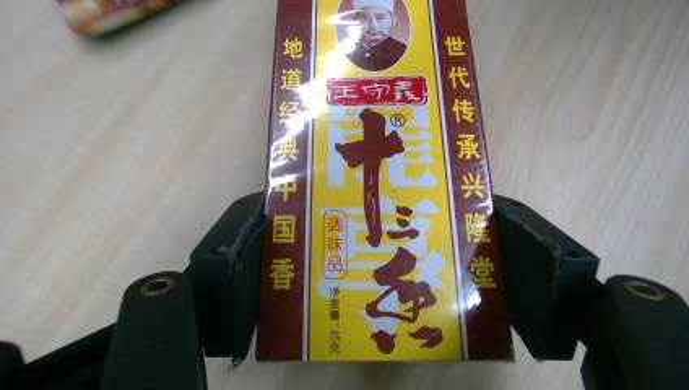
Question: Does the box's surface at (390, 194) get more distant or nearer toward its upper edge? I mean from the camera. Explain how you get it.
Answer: Normal (right, down, forward): [-0.03, -0.31, -0.95]
Result: More distant.

